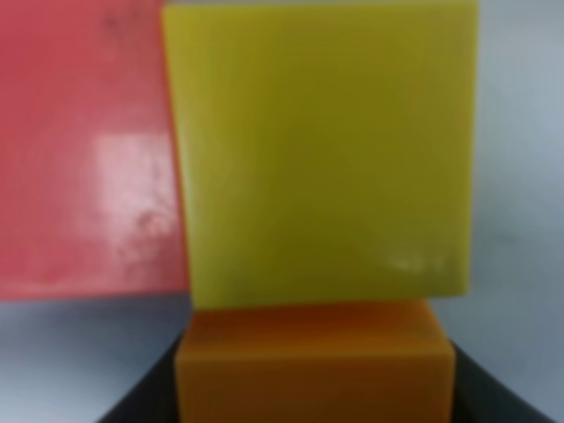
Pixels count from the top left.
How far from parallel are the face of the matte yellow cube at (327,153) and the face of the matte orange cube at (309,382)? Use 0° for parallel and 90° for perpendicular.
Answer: 3°
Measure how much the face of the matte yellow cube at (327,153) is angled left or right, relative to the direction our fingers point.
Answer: 1° left
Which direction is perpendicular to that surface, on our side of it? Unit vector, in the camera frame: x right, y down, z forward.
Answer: (0.00, 0.20, -0.98)
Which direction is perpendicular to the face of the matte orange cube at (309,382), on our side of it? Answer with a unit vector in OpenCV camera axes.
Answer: (0.01, 0.26, -0.97)
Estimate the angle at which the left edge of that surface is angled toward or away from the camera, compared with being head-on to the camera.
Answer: 4° toward
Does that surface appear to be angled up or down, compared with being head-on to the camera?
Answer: Down
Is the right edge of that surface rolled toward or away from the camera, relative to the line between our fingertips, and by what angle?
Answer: 0°
